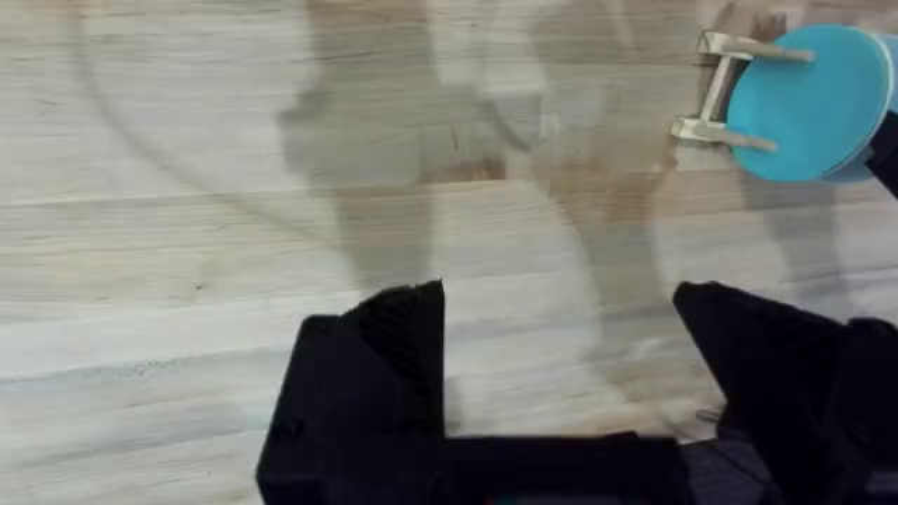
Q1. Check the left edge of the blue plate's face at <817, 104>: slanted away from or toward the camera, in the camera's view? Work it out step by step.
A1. Normal (right, down, forward): x=-0.88, y=0.01, z=-0.47
Result: away

